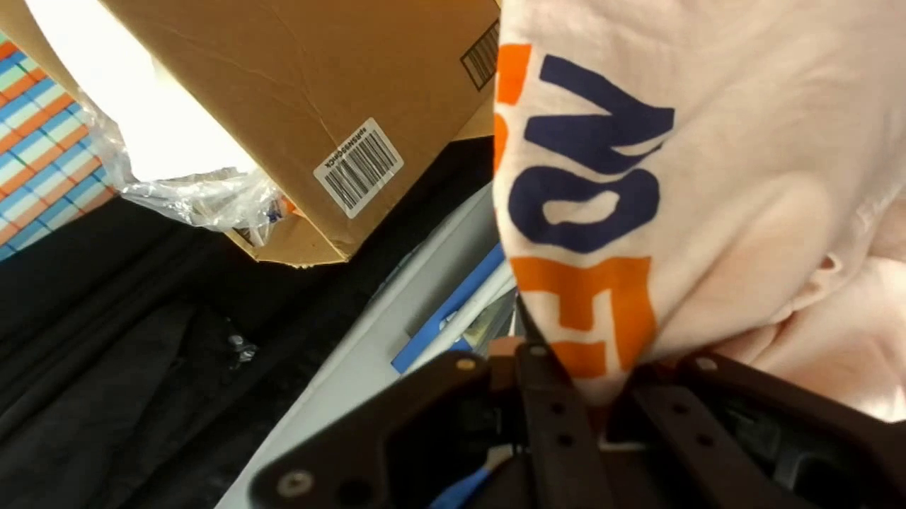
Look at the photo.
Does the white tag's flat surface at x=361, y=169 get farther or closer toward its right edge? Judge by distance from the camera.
Farther.

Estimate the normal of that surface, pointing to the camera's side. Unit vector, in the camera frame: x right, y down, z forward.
[0.66, 0.01, -0.75]

